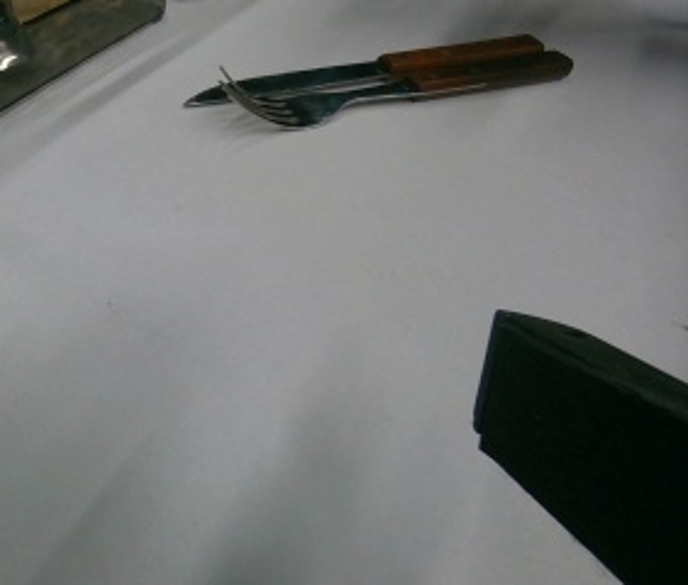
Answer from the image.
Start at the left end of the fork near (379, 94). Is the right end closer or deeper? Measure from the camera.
deeper
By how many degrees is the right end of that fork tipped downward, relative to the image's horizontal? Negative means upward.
-10
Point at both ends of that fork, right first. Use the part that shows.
(572, 59) and (225, 121)
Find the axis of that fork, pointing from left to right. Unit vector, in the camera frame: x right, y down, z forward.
(0.83, -0.24, 0.50)
